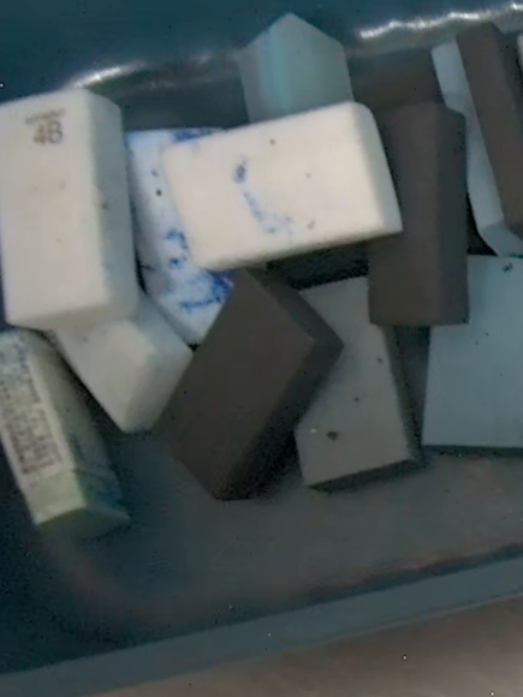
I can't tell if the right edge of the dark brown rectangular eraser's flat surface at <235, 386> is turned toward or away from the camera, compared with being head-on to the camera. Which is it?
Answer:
toward
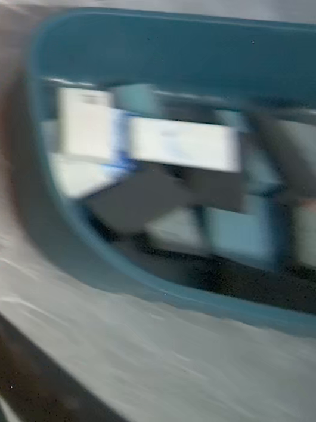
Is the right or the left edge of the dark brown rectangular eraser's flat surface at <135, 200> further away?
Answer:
right
